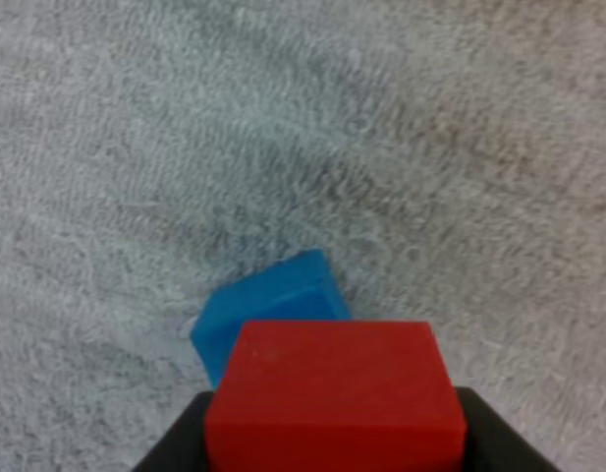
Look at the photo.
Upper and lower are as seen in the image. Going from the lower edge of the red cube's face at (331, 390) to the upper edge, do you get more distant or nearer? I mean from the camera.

More distant.

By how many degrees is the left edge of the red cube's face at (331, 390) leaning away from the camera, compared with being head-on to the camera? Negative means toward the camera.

-2

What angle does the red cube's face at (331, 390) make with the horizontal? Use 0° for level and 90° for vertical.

85 degrees.

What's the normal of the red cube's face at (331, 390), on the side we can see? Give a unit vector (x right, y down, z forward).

x=-0.01, y=-0.94, z=-0.35

